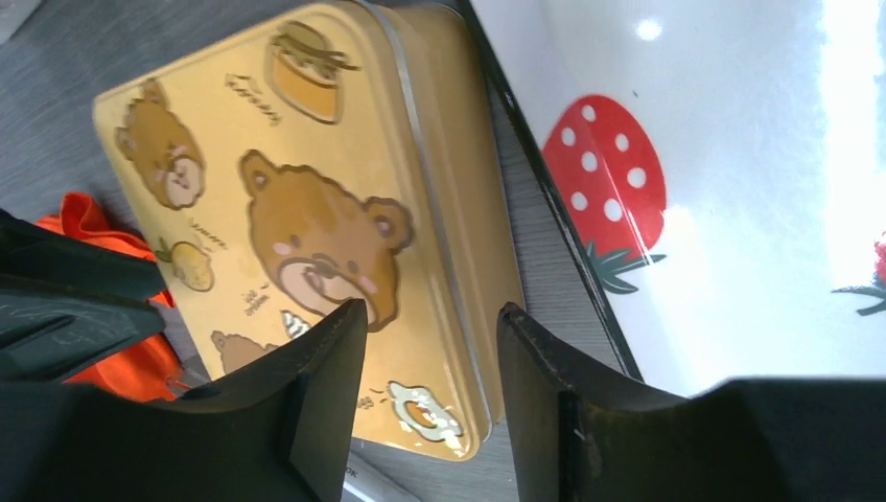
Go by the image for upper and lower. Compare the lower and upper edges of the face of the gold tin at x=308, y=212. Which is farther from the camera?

Lower.

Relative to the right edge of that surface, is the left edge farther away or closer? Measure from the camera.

Farther away.

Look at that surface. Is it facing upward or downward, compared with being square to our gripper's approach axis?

Up.

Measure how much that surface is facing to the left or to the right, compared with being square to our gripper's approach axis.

31 degrees left.

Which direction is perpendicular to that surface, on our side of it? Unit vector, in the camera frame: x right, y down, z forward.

[-0.47, 0.42, -0.77]

